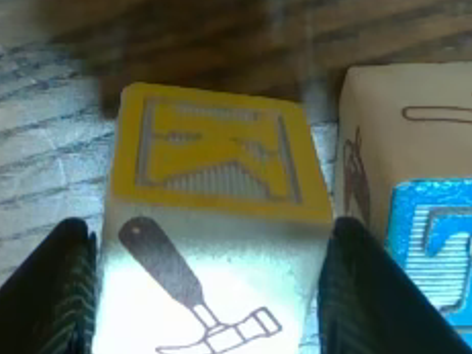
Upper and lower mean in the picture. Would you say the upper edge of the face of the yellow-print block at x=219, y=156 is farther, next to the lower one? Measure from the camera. Yes.
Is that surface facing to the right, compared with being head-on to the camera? Yes.
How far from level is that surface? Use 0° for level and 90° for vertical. 85°.
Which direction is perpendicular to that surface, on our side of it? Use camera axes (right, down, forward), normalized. x=0.15, y=-0.73, z=-0.66
